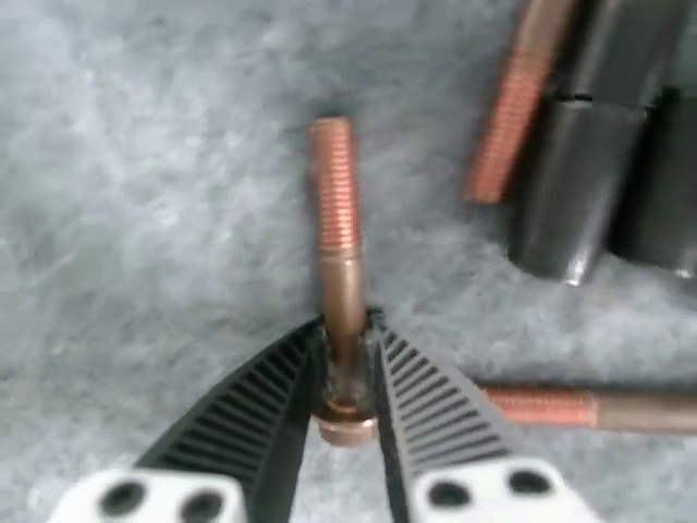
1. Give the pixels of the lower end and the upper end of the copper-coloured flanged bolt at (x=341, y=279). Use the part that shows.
(x=350, y=446) and (x=334, y=117)
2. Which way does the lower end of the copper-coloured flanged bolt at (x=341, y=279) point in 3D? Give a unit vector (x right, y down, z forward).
[0.05, 0.98, 0.17]
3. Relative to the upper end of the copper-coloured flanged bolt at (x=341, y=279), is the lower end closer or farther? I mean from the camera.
Farther.
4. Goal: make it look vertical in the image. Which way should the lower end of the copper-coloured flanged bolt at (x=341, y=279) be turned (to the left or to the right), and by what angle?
Turn it 3° to the left.
